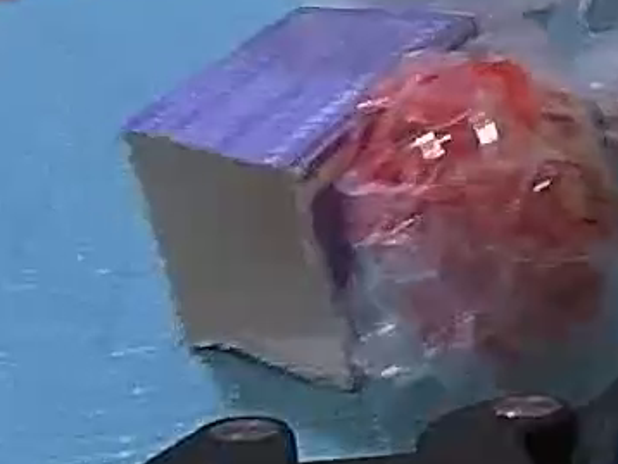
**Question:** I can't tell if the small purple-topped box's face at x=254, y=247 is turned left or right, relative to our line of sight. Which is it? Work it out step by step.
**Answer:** Normal (right, down, forward): [-0.67, 0.51, -0.54]
Result: Left.

